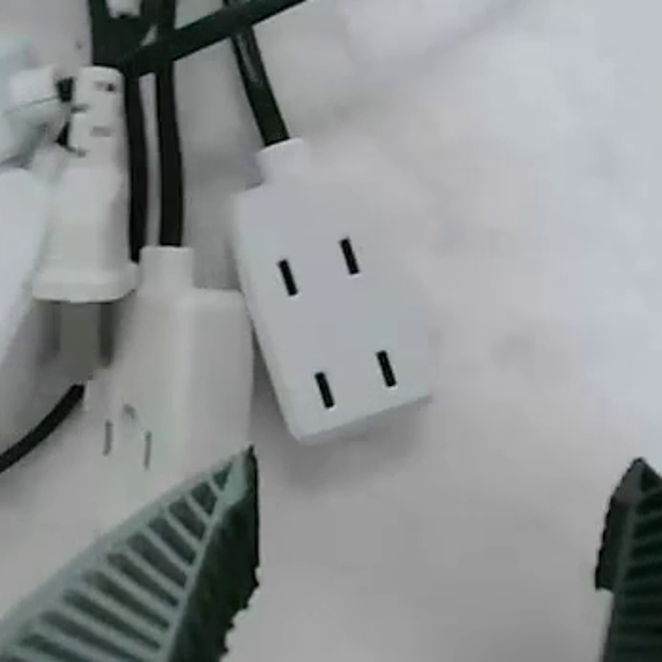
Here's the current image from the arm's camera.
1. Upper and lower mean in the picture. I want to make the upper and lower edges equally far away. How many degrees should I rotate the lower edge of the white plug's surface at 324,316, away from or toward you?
turn it away from me by 2°
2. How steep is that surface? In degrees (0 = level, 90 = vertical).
8°
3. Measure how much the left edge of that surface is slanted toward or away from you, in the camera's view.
0°
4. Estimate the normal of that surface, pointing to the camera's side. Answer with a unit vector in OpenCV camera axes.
[0.01, -0.02, -1.00]
